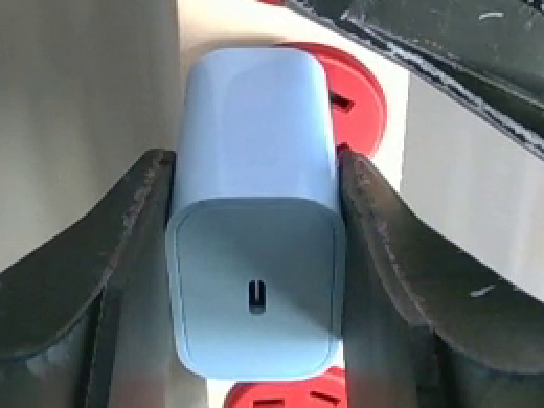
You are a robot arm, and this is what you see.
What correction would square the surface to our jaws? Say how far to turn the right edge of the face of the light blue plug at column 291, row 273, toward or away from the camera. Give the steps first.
Normal (right, down, forward): x=0.03, y=0.64, z=-0.77
Line between the fingertips: x=1.00, y=0.00, z=0.00
Result: Turn it 2 degrees toward the camera

